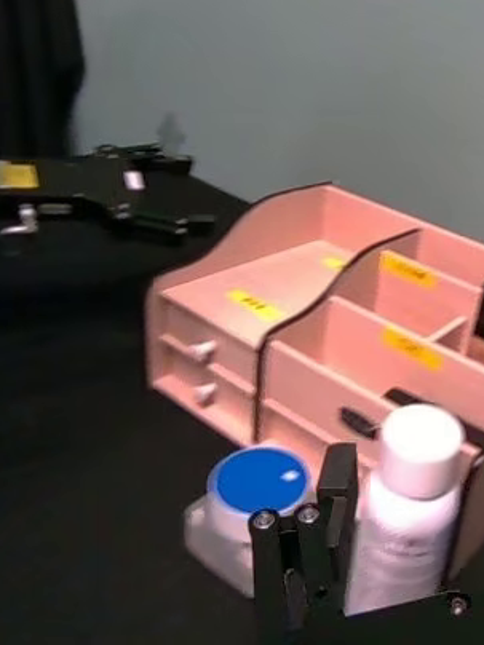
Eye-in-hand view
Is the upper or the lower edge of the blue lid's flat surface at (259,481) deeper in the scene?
the upper edge
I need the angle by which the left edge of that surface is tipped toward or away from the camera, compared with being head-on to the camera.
0°
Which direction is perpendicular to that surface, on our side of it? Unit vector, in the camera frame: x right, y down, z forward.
[0.01, -0.86, -0.50]
